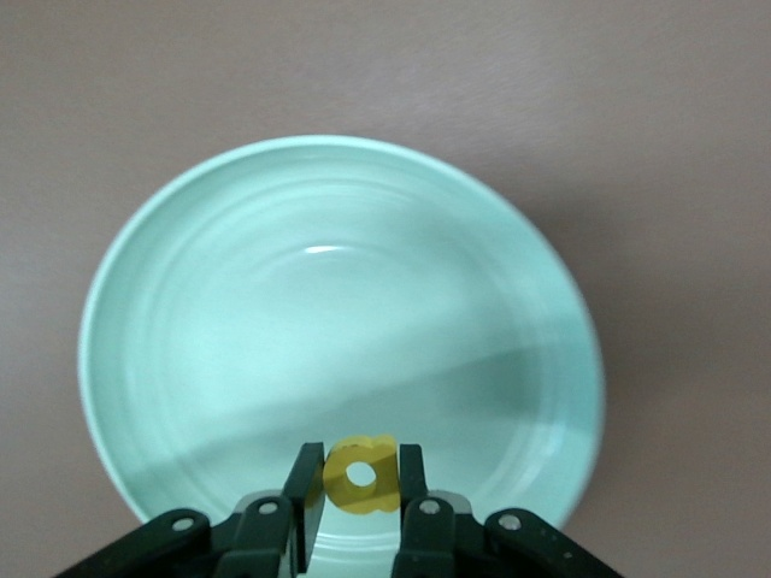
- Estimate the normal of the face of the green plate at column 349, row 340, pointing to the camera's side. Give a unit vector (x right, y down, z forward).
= [-0.08, 0.24, -0.97]
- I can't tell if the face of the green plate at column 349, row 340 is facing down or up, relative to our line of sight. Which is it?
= Down
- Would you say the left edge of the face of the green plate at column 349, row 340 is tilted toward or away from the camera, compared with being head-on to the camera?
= Away from the camera
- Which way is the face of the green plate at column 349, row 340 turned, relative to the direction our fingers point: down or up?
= Down
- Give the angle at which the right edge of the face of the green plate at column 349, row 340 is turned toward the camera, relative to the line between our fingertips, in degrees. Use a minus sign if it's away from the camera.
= 4
